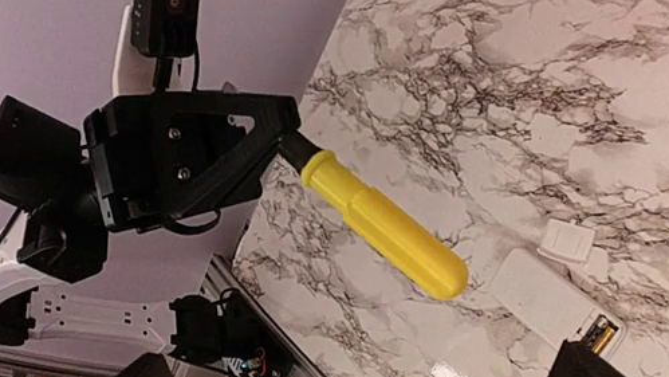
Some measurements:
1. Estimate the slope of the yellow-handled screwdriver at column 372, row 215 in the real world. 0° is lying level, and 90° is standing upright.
28°
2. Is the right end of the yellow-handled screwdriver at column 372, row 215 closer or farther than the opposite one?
Closer
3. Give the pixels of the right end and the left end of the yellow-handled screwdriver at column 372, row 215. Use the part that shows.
column 462, row 291 and column 284, row 137
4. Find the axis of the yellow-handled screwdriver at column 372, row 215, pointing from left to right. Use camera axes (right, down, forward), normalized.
[0.71, 0.63, -0.32]
